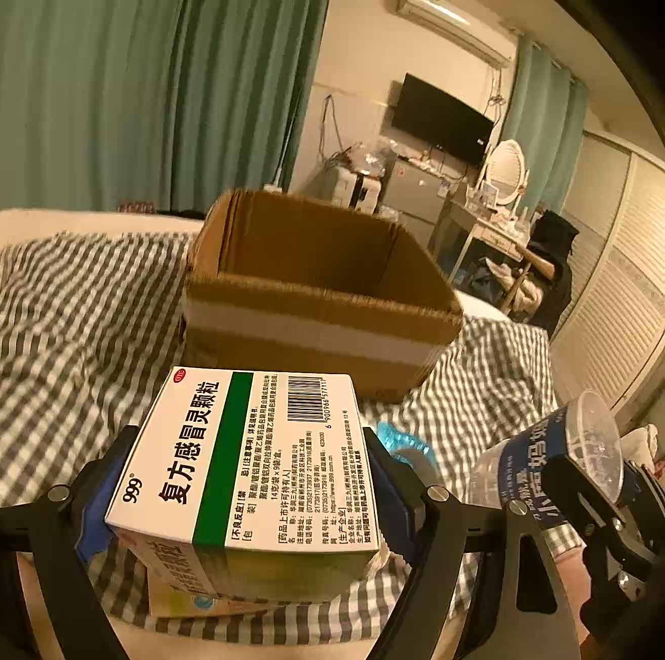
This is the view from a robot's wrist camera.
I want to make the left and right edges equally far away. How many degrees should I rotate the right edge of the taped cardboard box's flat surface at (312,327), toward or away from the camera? turn it toward the camera by 8°
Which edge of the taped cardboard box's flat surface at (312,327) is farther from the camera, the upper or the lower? the lower edge
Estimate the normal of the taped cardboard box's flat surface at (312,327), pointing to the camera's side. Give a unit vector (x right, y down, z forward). x=0.16, y=0.66, z=-0.74
